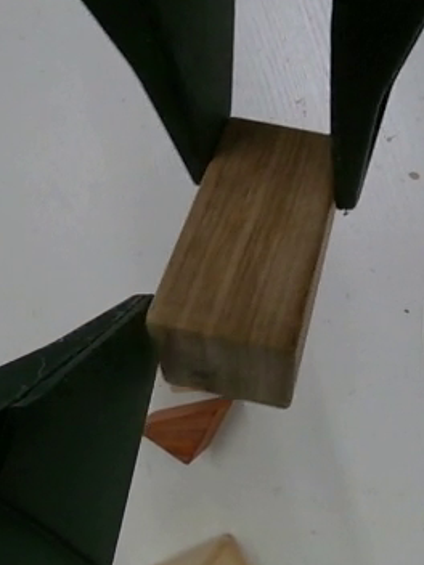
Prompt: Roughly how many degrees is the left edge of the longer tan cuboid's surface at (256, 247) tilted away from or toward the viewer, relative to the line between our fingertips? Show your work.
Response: Normal (right, down, forward): [-0.11, -0.53, -0.84]
Line between the fingertips: [0.99, 0.00, -0.16]
Result: 1° toward.

